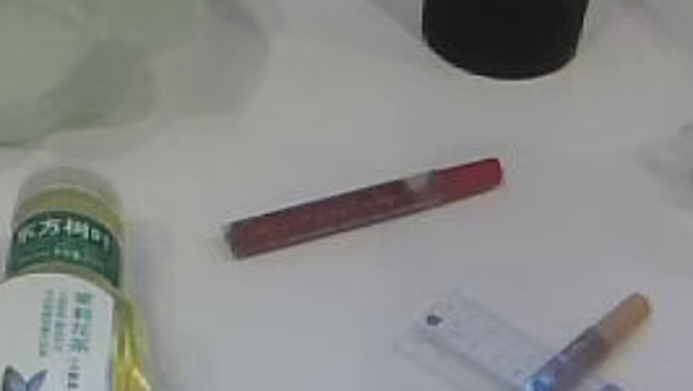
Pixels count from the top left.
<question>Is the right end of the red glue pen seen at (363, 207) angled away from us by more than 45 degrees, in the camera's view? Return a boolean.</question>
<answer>false</answer>
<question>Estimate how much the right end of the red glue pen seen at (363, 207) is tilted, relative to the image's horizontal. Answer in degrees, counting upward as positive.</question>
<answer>15</answer>
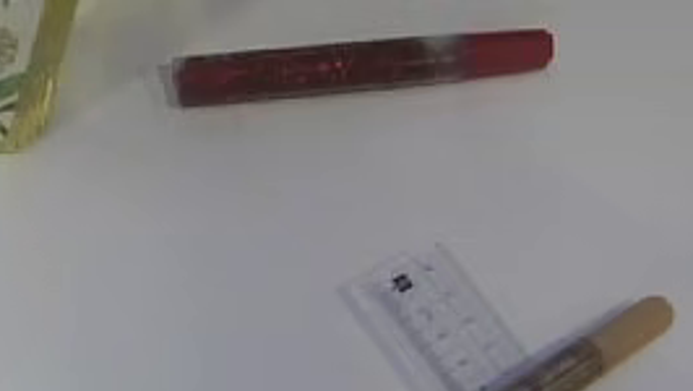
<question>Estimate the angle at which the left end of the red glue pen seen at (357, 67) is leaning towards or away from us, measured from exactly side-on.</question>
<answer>28 degrees towards</answer>
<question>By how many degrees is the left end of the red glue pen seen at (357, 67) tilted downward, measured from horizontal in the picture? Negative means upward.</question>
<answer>5</answer>
